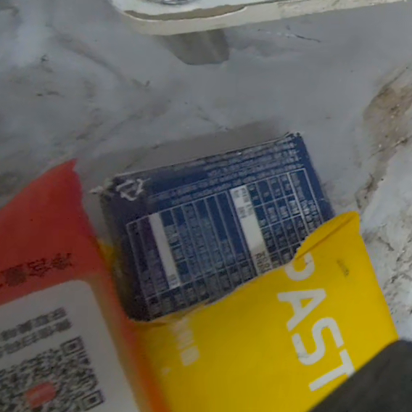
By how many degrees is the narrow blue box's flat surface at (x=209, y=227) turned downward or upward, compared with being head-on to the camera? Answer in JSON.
{"direction": "up", "degrees": 7}
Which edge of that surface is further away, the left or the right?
The left edge
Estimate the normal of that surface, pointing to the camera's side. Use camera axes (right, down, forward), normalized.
(-0.17, -0.15, -0.97)
